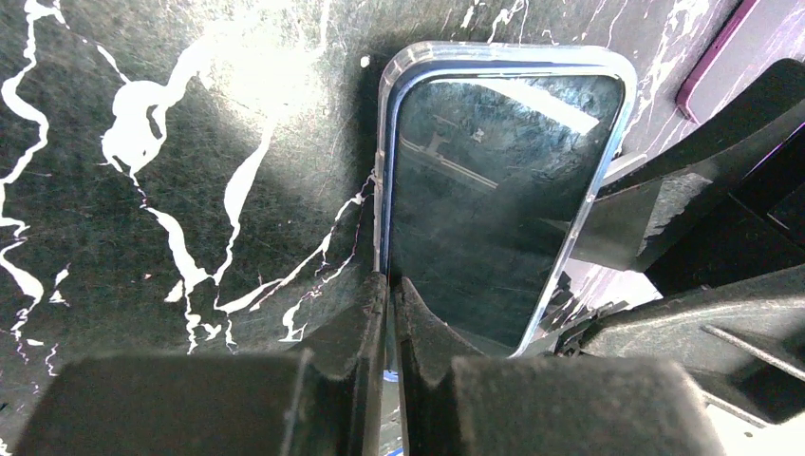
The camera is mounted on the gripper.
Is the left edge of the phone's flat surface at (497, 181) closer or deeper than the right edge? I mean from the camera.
closer
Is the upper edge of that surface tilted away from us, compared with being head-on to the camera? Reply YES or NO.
NO
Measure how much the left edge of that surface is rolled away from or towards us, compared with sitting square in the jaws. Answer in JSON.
{"direction": "towards", "degrees": 7}
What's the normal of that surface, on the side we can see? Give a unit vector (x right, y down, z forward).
x=0.14, y=0.64, z=-0.76
